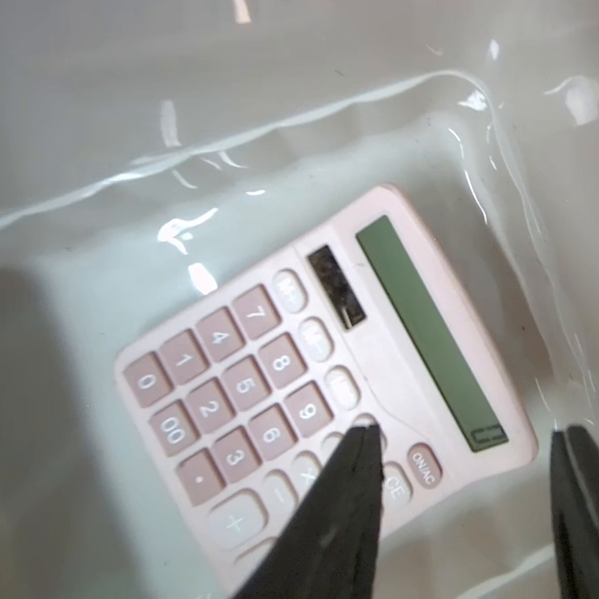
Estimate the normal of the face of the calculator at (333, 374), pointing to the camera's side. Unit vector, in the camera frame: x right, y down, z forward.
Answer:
(-0.39, 0.20, -0.90)
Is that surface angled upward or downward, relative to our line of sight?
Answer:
downward
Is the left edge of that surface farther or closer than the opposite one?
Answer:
farther
